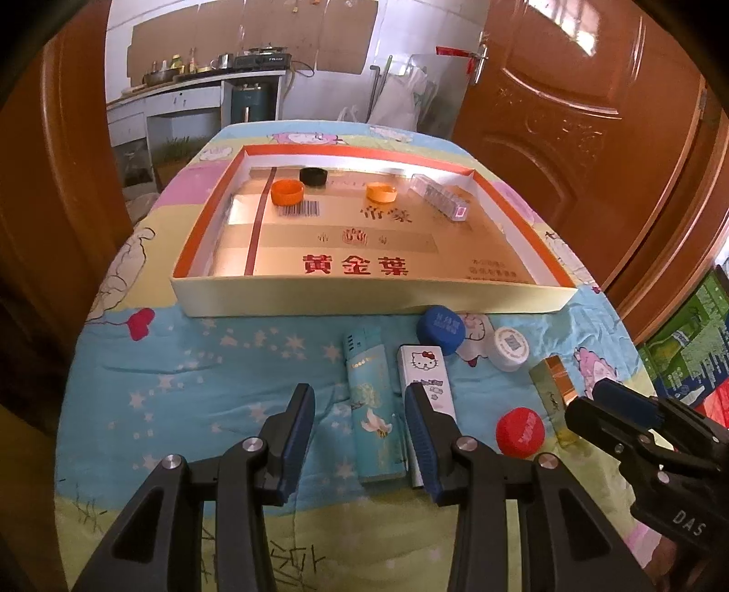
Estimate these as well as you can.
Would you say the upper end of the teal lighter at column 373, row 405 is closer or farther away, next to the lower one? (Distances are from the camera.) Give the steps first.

Ends: upper column 362, row 327; lower column 383, row 483
Axis, lower to upper (right, down, forward): (-0.11, -0.73, 0.67)
Result: farther away

